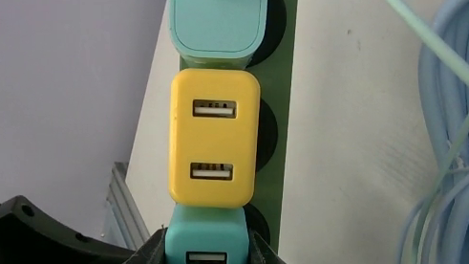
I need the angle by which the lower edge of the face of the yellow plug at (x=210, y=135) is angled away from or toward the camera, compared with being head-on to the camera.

away by 2°

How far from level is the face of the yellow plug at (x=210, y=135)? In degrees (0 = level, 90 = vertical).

57°

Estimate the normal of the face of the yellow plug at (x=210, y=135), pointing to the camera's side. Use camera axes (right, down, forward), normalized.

(0.03, 0.02, -1.00)

